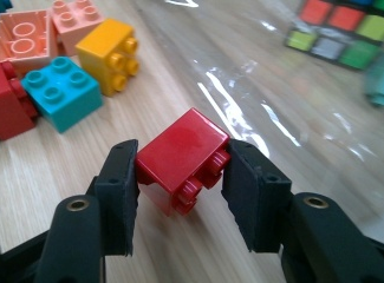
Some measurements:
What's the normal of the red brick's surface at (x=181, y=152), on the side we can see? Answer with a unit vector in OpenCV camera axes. (0.03, -0.56, -0.83)
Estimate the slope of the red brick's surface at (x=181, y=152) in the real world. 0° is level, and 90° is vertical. 7 deg
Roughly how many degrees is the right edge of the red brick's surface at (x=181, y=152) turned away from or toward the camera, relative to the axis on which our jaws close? 5 deg toward
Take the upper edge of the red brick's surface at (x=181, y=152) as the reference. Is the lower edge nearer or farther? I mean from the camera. Nearer
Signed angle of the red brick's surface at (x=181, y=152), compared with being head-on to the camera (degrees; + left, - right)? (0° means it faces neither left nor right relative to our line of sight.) 0
